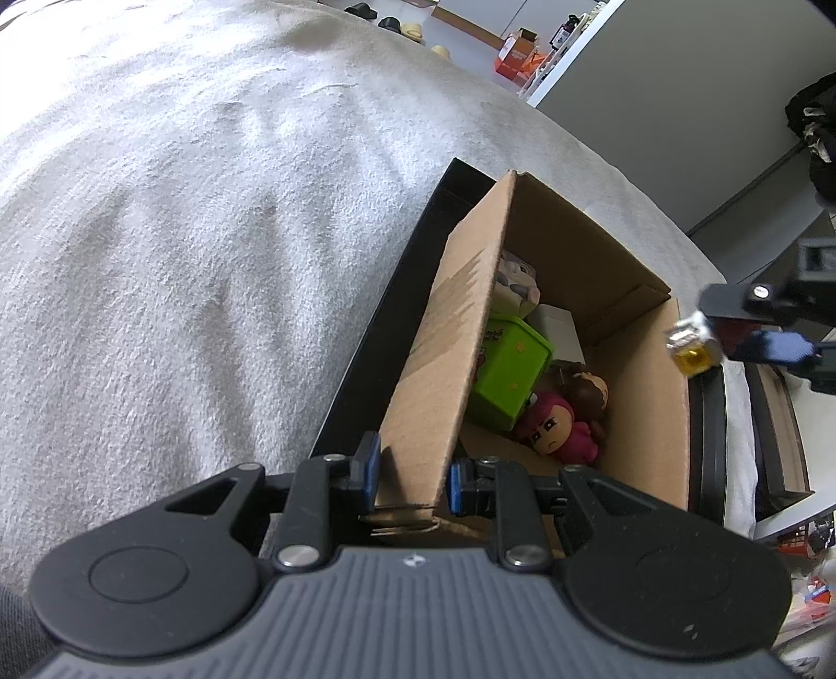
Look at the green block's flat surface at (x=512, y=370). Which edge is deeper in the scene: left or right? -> the right edge
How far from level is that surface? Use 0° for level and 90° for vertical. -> 16°
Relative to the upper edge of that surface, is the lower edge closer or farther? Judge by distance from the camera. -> closer
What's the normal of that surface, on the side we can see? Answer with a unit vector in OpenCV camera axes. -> [0.28, -0.22, -0.93]
